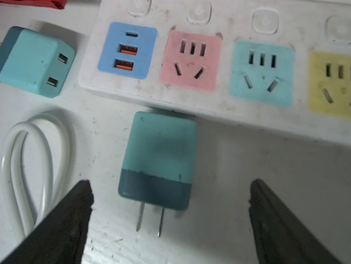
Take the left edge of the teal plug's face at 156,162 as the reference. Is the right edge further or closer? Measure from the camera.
closer
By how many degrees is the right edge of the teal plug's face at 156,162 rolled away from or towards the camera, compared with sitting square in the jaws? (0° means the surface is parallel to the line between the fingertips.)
towards the camera by 6 degrees
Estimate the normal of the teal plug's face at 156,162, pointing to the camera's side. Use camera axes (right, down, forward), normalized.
[-0.08, -0.07, -0.99]
